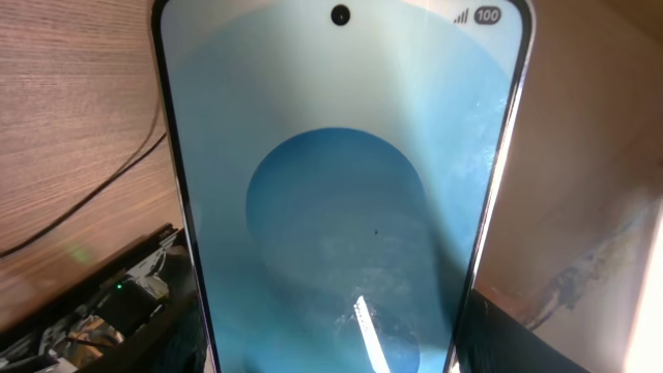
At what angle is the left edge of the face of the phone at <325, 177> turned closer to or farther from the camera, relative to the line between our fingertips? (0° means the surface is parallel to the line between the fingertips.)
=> Farther by 3 degrees.
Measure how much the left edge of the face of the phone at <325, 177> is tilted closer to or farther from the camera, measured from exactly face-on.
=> Farther by 4 degrees.
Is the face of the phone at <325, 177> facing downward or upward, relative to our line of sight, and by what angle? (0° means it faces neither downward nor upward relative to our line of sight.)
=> Down by 18 degrees.
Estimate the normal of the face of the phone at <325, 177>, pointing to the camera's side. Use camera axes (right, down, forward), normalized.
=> (-0.05, 0.33, -0.94)
